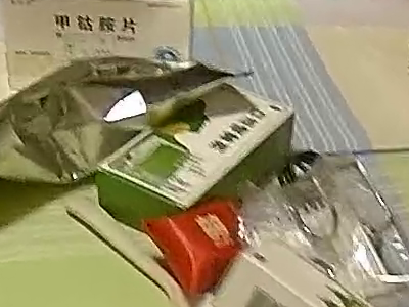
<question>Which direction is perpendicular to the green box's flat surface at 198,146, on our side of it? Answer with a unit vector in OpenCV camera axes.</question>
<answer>(0.07, -0.81, -0.58)</answer>
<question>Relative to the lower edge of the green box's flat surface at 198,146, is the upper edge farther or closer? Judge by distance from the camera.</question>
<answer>Farther</answer>
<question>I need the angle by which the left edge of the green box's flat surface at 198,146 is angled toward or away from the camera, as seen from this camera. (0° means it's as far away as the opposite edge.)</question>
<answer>7° toward the camera</answer>
